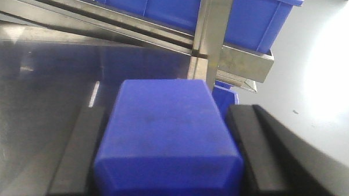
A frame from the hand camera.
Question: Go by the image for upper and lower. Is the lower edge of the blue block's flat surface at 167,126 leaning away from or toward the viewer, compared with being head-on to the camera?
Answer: toward

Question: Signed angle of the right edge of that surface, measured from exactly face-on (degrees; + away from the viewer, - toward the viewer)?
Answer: -1

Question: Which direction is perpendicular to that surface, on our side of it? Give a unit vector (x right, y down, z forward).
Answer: [0.00, -0.86, -0.50]

